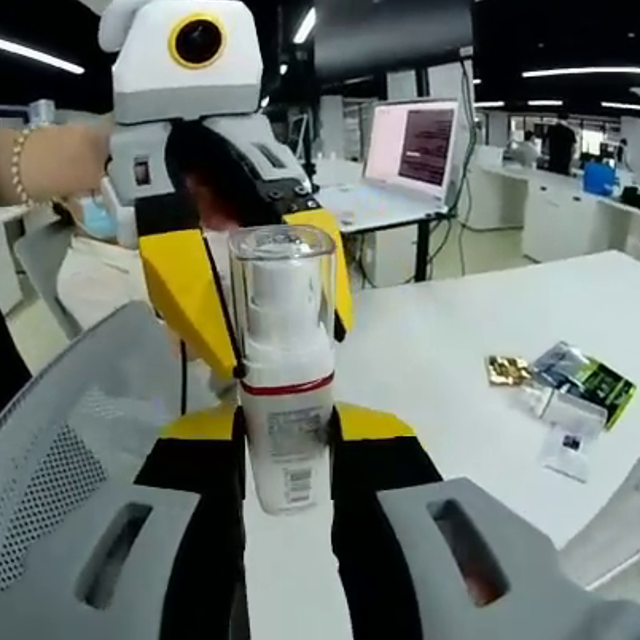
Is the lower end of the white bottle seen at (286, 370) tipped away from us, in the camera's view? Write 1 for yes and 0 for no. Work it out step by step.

Ends: lower (292, 513); upper (281, 226)
Axis, upper to lower (right, down, forward): [0.01, 0.95, 0.32]
Result: 1

